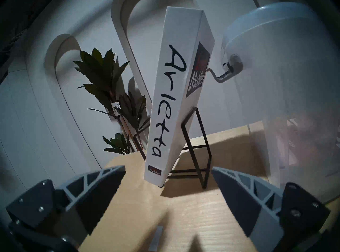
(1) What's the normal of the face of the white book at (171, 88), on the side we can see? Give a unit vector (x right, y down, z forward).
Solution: x=-0.33, y=0.40, z=-0.86
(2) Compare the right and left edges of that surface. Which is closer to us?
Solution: The right edge.
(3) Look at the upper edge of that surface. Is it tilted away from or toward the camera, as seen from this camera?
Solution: Toward the camera.
